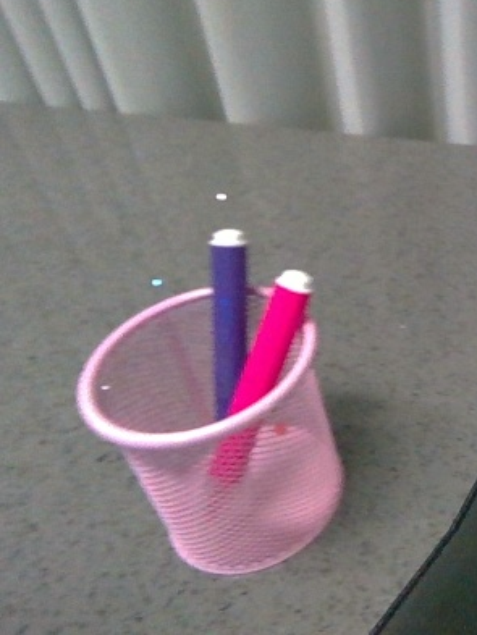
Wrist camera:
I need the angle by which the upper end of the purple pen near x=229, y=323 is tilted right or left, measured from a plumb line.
19 degrees right
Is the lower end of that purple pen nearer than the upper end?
no
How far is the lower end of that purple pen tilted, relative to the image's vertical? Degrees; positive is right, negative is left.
-1
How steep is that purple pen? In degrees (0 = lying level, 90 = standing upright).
59 degrees
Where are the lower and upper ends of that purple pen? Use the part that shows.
x=227, y=418 and x=231, y=229
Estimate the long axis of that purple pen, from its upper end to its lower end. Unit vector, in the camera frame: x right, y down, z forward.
(0.00, 0.98, 0.18)
